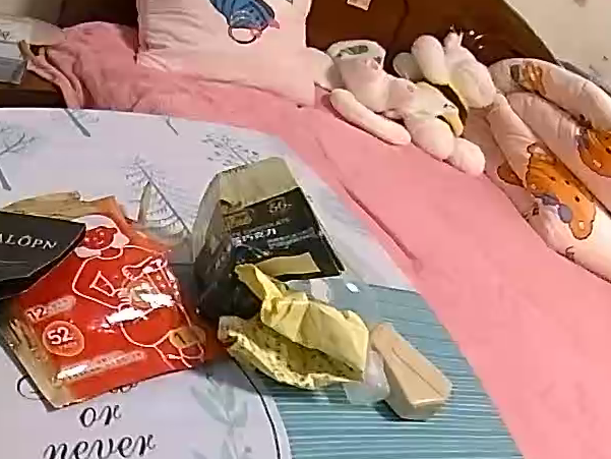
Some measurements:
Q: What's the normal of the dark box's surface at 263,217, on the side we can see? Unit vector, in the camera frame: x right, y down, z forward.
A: (-0.27, -0.72, -0.64)
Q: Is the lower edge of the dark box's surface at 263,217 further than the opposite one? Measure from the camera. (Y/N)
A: N
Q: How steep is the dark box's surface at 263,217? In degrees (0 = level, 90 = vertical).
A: 43°
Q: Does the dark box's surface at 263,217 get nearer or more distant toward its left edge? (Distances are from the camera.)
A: more distant
